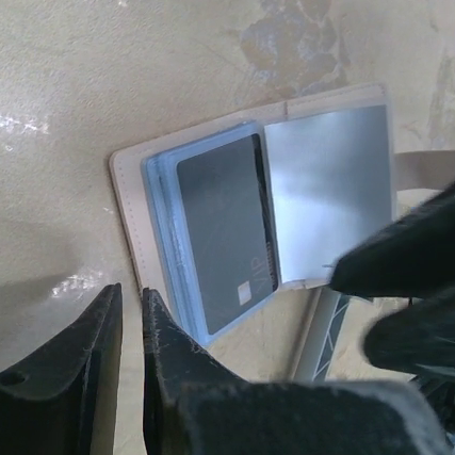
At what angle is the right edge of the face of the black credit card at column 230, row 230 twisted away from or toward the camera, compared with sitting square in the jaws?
35 degrees away from the camera
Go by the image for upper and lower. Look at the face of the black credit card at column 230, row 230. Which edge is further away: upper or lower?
the lower edge
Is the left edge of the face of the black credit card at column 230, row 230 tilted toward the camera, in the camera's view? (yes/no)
yes
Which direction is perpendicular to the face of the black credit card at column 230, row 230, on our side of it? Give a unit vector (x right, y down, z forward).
[0.72, 0.15, -0.68]
